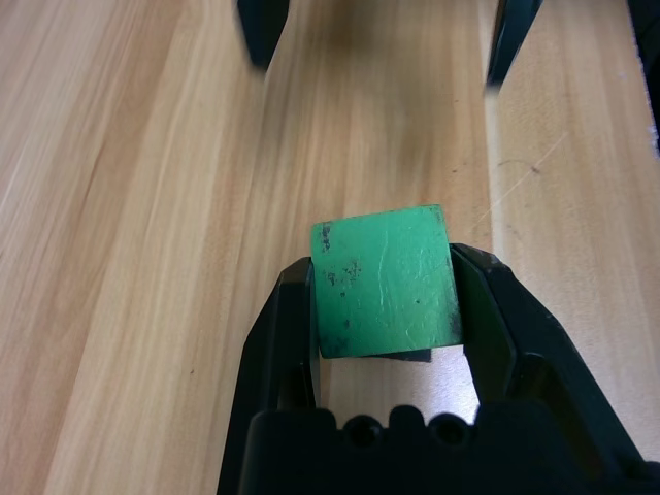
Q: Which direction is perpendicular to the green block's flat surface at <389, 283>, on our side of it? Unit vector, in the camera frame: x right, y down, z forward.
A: (-0.19, -0.25, -0.95)
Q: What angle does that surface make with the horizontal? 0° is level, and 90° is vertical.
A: 7°.
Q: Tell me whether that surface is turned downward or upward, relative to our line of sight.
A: Up.
